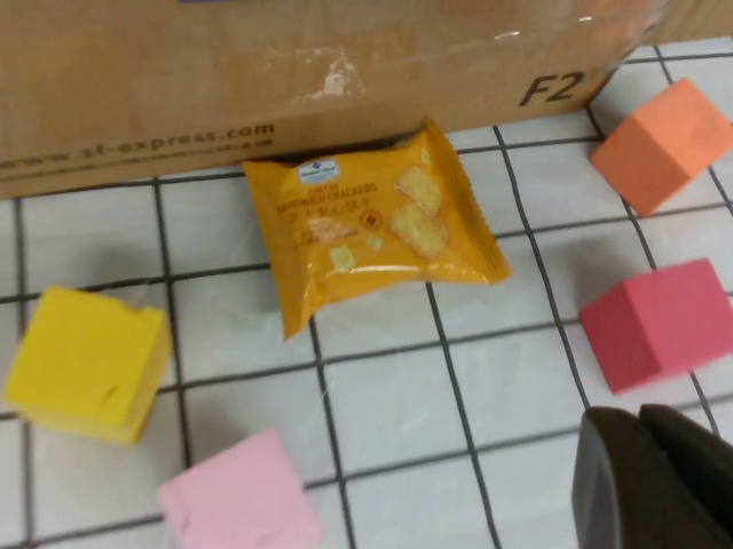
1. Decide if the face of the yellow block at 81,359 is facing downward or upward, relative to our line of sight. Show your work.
Normal (right, down, forward): [0.17, -0.43, -0.89]
Result: upward
